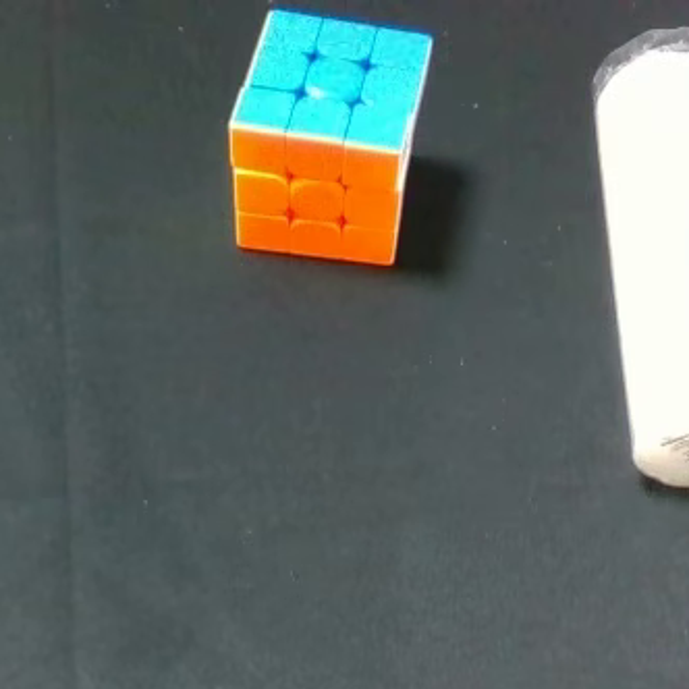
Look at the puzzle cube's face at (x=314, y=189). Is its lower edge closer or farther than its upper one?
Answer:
Farther
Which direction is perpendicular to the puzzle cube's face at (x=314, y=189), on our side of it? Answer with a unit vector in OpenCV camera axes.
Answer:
(-0.13, 0.81, -0.56)
